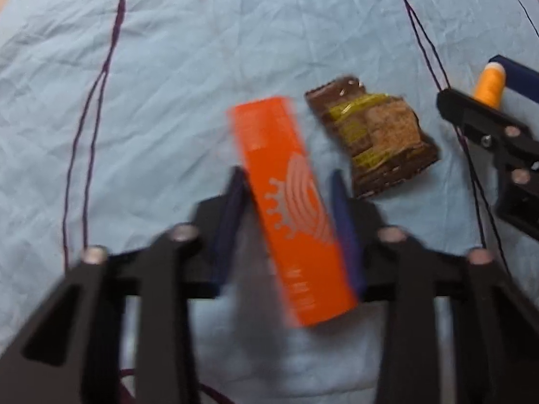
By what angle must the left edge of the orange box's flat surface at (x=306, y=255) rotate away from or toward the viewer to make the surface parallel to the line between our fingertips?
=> 0 degrees
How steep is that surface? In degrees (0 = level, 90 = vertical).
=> 7 degrees
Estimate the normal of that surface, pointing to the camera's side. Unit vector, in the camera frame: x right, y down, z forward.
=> [-0.04, -0.23, -0.97]
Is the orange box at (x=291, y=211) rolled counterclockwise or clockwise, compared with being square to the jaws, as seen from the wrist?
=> CCW
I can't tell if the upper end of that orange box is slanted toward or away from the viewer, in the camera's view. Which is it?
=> Away
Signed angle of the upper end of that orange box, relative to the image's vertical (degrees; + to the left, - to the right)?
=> 18
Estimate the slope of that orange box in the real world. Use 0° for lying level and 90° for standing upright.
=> 3 degrees
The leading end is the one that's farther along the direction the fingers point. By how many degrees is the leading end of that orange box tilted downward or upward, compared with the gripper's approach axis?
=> 46 degrees up
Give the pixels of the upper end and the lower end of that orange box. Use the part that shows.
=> (x=257, y=100) and (x=328, y=319)
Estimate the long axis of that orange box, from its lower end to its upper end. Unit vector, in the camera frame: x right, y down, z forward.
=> [-0.28, -0.94, 0.19]
